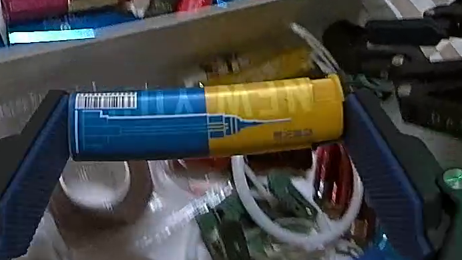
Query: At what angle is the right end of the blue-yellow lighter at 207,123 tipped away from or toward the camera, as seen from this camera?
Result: 4° away.
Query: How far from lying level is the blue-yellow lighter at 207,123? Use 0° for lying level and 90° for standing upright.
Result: 20°.
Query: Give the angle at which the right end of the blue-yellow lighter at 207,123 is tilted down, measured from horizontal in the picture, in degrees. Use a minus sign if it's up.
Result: -5
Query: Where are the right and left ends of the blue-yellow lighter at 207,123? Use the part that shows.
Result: 345,106 and 67,129
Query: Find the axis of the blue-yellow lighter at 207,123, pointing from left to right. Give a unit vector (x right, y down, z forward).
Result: x=0.99, y=-0.09, z=0.11
